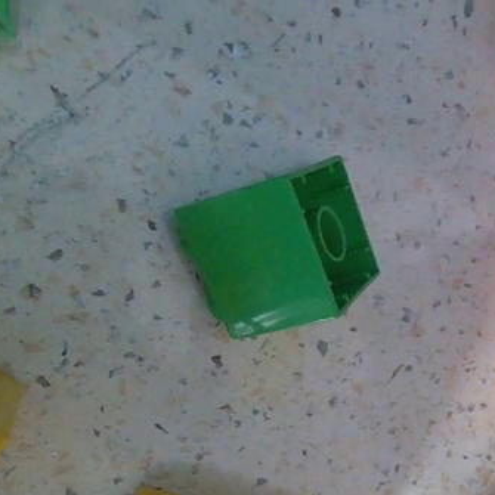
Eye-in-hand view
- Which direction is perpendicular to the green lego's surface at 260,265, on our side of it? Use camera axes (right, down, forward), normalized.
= (-0.50, 0.26, -0.83)
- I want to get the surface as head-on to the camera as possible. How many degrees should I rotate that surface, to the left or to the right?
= turn it right by 30°
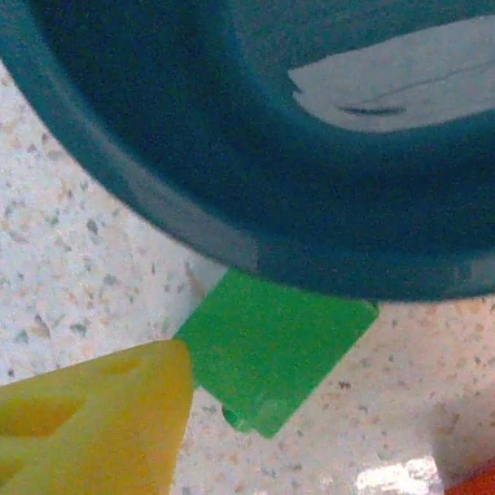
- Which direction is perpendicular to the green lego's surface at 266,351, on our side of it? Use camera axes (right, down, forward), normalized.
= (-0.19, 0.21, -0.96)
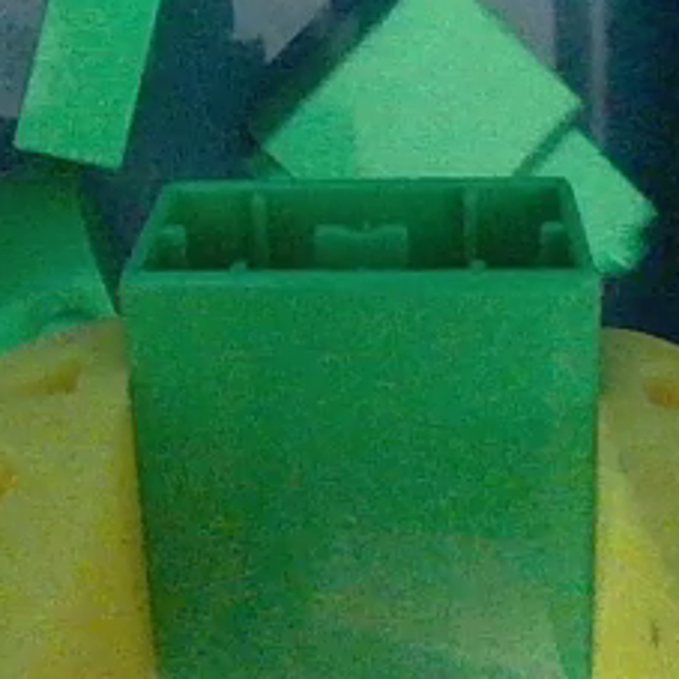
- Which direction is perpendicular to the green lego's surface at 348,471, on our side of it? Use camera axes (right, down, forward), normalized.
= (-0.10, 0.47, -0.87)
